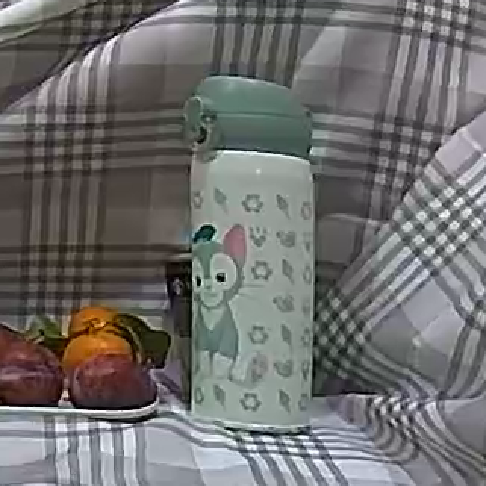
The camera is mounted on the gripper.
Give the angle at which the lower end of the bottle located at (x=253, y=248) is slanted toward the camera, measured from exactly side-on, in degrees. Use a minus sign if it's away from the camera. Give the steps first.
Ends: lower (x=255, y=427); upper (x=243, y=71)
Axis, upper to lower (right, down, forward): (-0.02, 1.00, -0.03)
Result: 1
